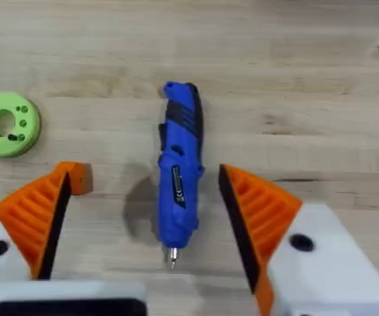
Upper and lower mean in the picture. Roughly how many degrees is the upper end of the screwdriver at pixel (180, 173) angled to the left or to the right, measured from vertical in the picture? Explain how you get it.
Ends: upper (185, 82); lower (174, 268)
Result: Right by 3°.
